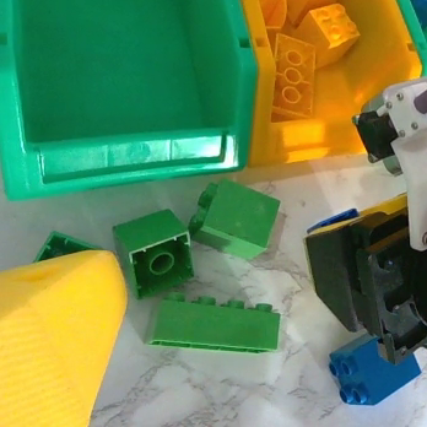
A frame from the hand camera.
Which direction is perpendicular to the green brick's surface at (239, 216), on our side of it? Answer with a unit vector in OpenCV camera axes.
[0.24, -0.28, -0.93]
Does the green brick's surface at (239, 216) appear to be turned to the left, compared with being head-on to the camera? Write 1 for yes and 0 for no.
0
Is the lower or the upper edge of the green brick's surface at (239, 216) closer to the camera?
Lower
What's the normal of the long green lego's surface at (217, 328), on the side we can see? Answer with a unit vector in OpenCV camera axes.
[0.23, -0.26, -0.94]
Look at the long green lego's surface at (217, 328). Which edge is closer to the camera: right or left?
Left
